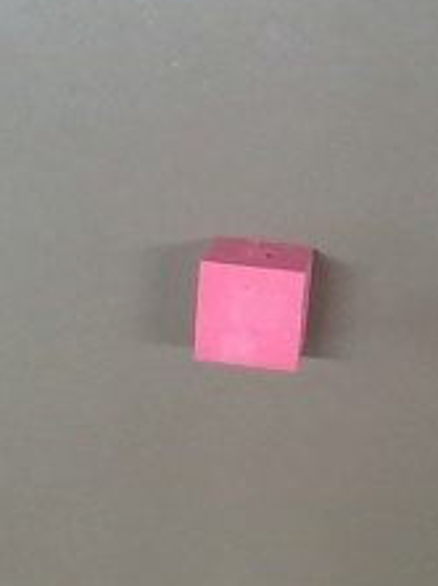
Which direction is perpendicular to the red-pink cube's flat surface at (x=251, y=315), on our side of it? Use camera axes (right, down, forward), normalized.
(-0.18, 0.27, -0.94)

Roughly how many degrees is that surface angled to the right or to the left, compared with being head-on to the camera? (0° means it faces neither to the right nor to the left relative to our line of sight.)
left by 9 degrees

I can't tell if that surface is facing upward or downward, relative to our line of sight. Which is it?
down

